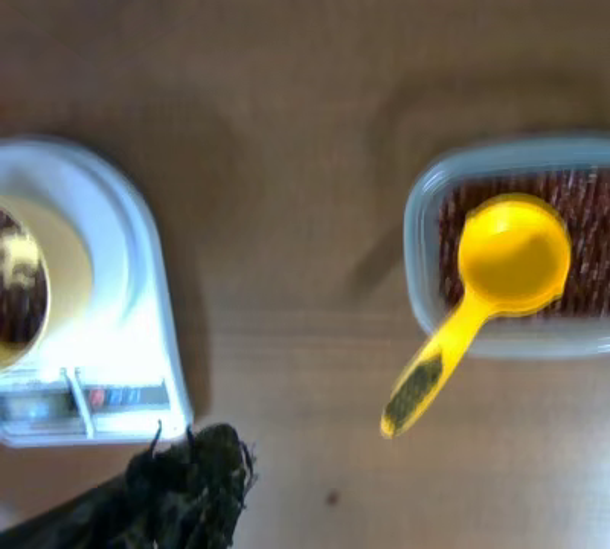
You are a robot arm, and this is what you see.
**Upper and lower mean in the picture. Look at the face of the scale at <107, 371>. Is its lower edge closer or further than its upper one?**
Further.

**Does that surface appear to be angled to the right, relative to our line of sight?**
No.

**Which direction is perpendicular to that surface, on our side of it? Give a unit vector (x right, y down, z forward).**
(-0.38, 0.25, -0.89)

